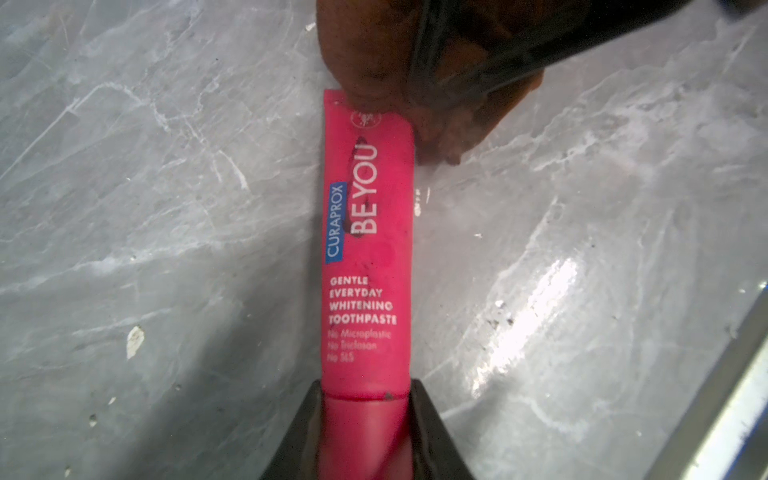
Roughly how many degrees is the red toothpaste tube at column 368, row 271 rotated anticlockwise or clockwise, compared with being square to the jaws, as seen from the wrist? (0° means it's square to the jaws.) 2 deg clockwise
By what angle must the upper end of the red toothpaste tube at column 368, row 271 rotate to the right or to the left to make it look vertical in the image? turn it 1 deg left
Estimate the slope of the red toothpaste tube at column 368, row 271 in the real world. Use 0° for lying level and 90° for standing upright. 3 deg
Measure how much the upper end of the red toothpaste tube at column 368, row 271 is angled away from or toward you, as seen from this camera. 11 deg away
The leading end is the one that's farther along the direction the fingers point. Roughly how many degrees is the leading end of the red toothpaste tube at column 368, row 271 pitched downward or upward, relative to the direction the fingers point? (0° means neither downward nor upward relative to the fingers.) 49 deg up
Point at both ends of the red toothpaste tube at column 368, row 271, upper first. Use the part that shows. column 372, row 91 and column 363, row 479
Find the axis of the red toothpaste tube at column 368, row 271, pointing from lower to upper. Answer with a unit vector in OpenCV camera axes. [0.01, -0.97, 0.25]
